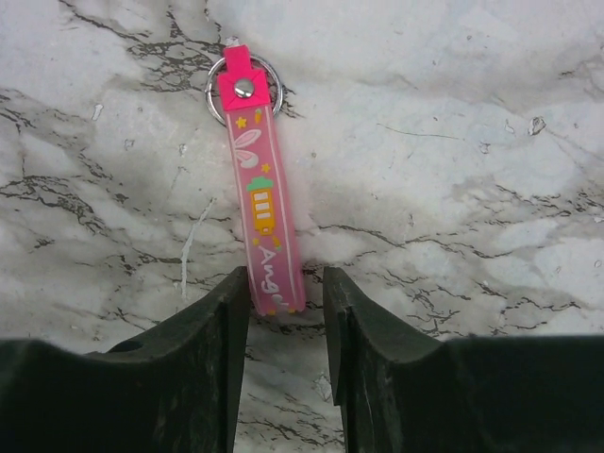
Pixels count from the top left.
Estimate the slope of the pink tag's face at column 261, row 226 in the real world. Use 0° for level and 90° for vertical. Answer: 9 degrees
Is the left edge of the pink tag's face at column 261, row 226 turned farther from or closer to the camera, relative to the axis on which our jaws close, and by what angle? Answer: 6 degrees farther
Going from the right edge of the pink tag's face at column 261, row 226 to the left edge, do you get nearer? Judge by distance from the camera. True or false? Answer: false
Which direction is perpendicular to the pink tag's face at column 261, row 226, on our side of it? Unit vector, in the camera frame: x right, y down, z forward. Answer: [-0.09, 0.06, -0.99]
